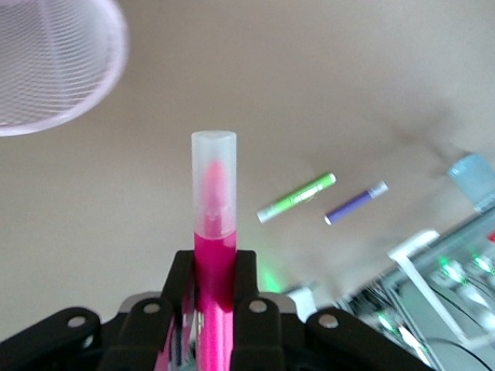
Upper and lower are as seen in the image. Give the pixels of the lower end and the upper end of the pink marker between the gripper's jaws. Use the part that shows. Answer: [215, 370] and [214, 131]
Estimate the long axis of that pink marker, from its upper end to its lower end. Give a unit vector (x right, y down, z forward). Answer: (0.00, 0.97, 0.24)
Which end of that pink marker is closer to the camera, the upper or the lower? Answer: upper
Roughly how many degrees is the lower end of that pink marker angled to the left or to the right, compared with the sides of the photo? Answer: 0 deg
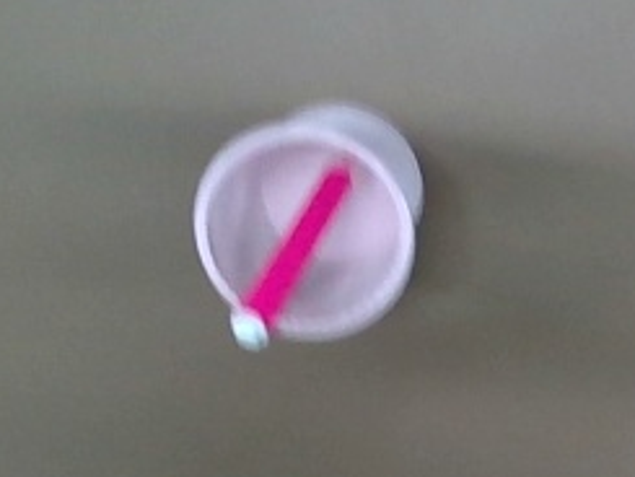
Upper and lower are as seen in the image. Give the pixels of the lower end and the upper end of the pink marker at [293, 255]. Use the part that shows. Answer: [240, 345] and [345, 166]
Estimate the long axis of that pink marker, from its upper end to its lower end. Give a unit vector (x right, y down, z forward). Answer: (-0.40, 0.71, -0.58)
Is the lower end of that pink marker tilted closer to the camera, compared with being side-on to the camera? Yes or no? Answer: yes
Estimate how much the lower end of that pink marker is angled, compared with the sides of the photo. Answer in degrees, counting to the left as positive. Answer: 30
